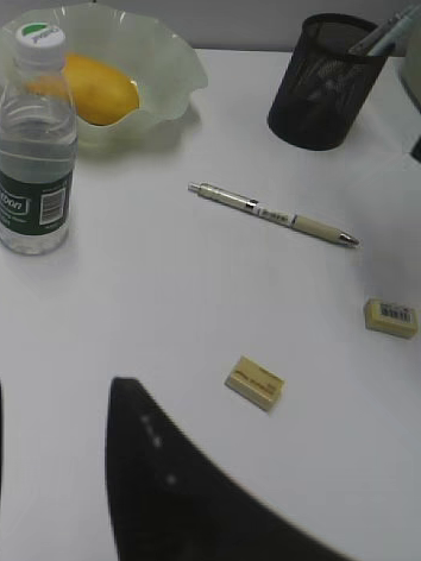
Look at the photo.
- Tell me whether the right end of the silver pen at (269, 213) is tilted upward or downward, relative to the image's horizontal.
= Down
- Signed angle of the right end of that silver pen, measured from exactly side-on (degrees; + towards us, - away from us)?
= 0
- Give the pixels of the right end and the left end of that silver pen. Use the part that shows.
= (357, 244) and (189, 184)
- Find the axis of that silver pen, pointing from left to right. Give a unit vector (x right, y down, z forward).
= [0.92, 0.39, -0.03]
